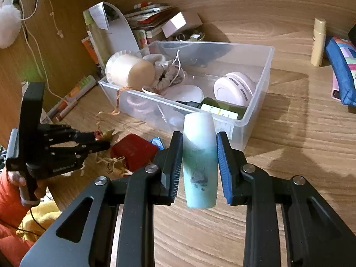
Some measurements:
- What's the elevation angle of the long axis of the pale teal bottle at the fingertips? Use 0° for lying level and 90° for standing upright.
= 26°.
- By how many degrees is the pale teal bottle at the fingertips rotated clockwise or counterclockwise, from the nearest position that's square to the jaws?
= 1° counterclockwise.
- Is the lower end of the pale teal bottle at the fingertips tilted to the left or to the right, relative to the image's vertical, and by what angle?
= 1° to the right.
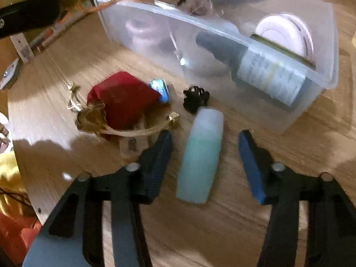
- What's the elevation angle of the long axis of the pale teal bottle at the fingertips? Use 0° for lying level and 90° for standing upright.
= 6°.
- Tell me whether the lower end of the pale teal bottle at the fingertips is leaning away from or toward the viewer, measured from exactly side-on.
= Toward the viewer.
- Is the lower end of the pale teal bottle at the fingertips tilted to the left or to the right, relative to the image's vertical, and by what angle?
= 13° to the left.
